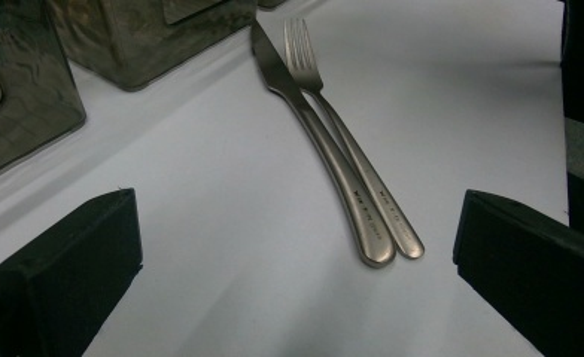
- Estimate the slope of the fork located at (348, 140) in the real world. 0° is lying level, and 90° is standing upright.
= 0 deg.
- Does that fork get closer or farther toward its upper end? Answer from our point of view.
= Farther.
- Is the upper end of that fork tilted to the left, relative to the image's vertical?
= Yes.
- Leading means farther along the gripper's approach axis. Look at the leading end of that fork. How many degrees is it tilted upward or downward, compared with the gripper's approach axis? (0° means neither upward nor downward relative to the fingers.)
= Upward by 34 deg.
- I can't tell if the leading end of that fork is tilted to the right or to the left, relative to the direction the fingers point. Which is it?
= To the left.
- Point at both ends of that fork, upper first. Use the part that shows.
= (278, 27) and (418, 257)
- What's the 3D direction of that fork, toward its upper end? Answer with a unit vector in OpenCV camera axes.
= x=-0.31, y=-0.76, z=0.58
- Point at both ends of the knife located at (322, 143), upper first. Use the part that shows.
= (248, 26) and (394, 260)
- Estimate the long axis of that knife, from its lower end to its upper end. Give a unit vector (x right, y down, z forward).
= x=-0.37, y=-0.74, z=0.56
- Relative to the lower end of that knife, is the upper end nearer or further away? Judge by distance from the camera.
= Further away.
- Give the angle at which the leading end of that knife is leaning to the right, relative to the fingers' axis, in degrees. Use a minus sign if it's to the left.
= -23
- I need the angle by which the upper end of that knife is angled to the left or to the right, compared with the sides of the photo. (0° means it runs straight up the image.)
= To the left by 32 deg.
